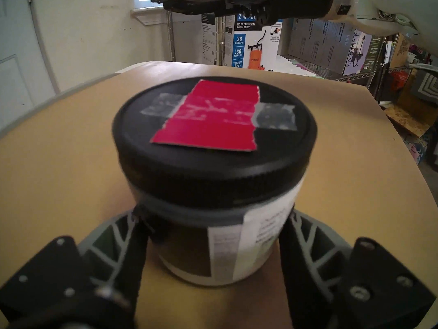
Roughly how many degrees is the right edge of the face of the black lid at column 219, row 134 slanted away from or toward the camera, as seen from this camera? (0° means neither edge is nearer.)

5° away

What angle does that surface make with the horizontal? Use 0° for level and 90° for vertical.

5°

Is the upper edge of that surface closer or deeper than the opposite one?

deeper

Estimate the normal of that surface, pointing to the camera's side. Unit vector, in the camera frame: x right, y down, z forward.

x=0.05, y=-0.68, z=-0.73

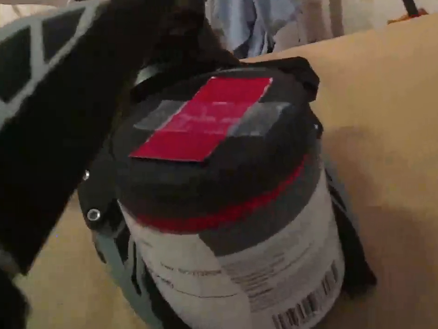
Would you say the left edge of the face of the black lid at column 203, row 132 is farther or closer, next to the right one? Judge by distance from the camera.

farther

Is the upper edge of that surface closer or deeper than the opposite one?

deeper

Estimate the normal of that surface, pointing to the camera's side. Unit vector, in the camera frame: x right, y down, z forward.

x=-0.24, y=-0.79, z=-0.56

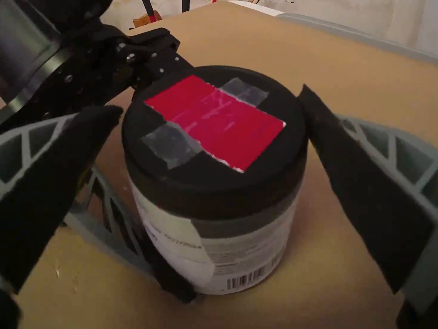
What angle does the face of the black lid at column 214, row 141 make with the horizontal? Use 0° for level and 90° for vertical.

7°

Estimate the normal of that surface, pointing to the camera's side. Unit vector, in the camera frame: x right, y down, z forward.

x=0.02, y=-0.54, z=-0.84

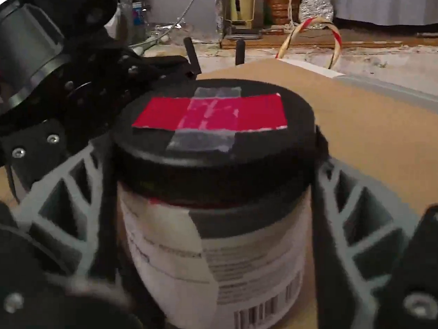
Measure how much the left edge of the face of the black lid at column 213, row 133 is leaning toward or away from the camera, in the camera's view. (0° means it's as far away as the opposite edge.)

5° away

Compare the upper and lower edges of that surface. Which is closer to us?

lower

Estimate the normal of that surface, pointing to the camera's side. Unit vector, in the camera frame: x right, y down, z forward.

x=-0.04, y=-0.80, z=-0.60

